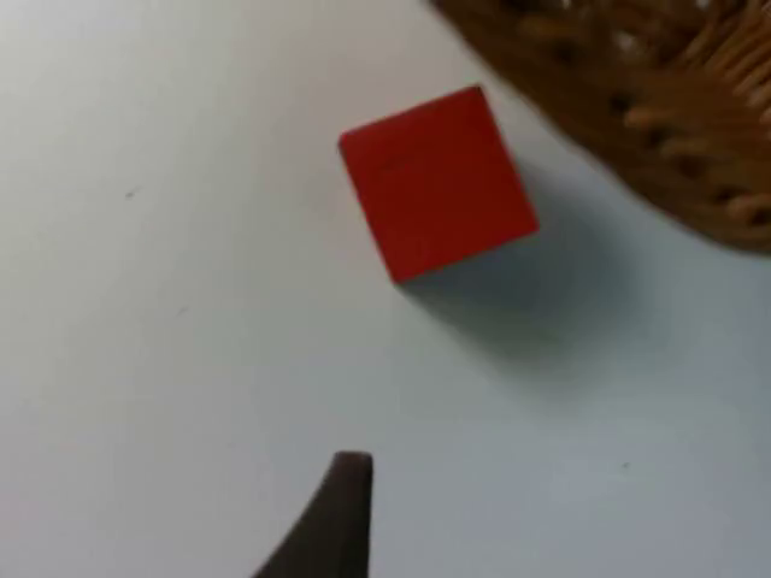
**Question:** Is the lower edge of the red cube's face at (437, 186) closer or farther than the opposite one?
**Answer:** Closer.

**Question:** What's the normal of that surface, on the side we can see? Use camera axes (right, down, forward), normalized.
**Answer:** [-0.02, -0.08, -1.00]

